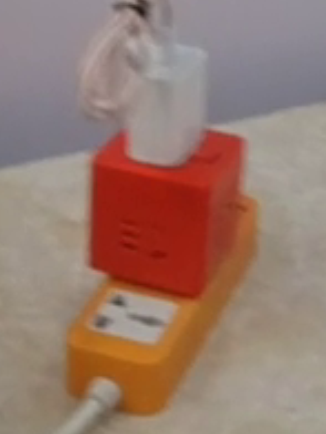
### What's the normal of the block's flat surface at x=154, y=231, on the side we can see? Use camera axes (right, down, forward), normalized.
x=-0.32, y=0.45, z=-0.83

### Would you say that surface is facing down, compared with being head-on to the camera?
Yes.

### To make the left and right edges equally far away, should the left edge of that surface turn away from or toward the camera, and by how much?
Turn it 22 deg toward the camera.

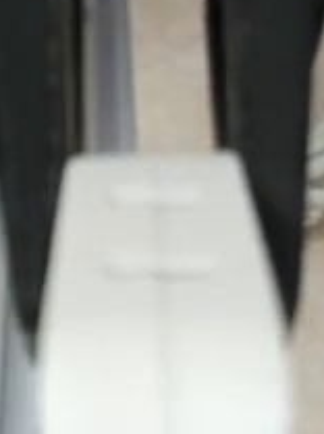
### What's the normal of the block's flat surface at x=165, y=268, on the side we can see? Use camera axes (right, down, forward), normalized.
x=0.02, y=-0.89, z=-0.45

